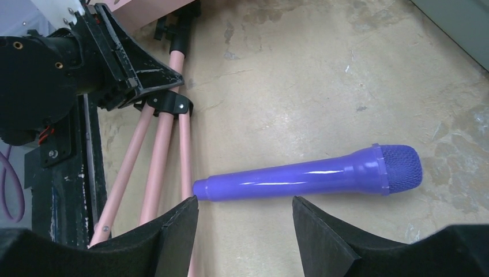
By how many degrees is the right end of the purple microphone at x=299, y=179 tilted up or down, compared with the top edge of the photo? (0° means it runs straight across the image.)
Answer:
6° up
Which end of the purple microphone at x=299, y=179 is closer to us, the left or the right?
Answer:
right
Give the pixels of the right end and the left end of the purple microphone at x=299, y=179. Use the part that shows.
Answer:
x=421, y=166 and x=193, y=190
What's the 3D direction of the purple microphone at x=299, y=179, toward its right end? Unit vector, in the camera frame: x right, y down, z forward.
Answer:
(0.91, -0.17, -0.39)
